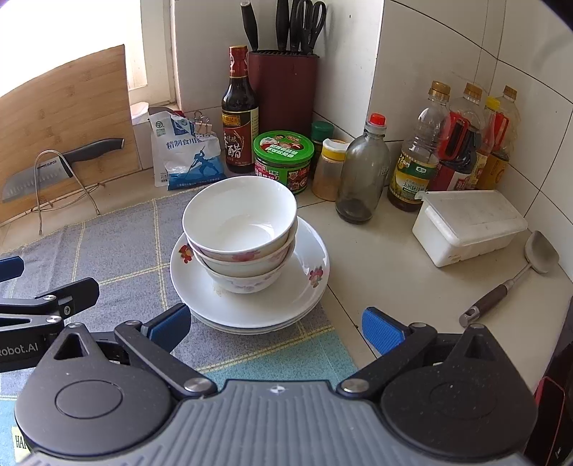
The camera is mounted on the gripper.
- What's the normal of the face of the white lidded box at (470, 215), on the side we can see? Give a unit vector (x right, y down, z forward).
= x=0.07, y=-0.72, z=-0.69
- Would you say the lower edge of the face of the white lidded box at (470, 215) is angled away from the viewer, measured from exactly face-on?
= No.
